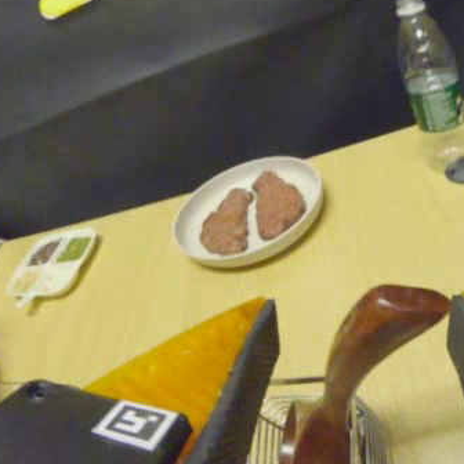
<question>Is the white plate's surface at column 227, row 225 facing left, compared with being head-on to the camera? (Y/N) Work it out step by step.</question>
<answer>Normal (right, down, forward): [-0.45, -0.67, -0.59]
Result: Y</answer>
